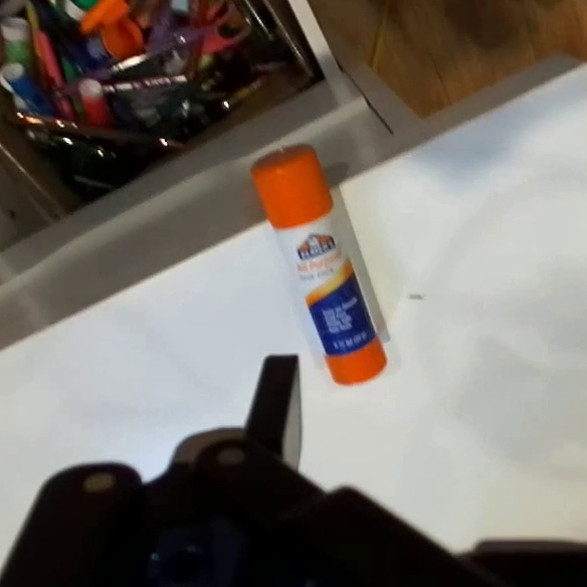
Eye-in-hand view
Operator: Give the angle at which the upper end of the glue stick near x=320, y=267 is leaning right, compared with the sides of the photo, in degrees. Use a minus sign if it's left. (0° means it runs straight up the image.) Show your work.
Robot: Ends: upper x=274, y=152; lower x=365, y=381
Result: -22
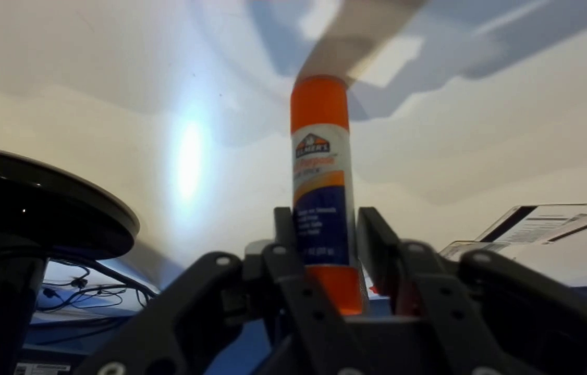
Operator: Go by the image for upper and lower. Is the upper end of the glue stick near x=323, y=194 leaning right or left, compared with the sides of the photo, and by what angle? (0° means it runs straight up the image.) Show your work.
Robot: Ends: upper x=312, y=77; lower x=334, y=314
Result: 5° left
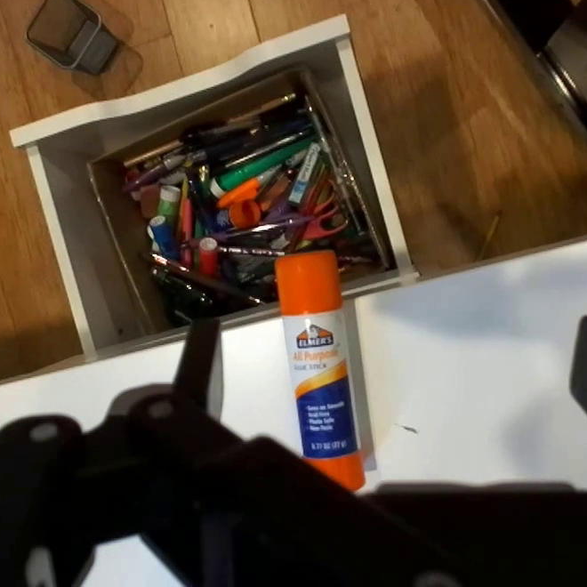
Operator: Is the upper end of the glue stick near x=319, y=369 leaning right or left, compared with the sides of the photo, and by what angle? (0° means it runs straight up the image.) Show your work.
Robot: Ends: upper x=303, y=252; lower x=336, y=492
Result: 8° left
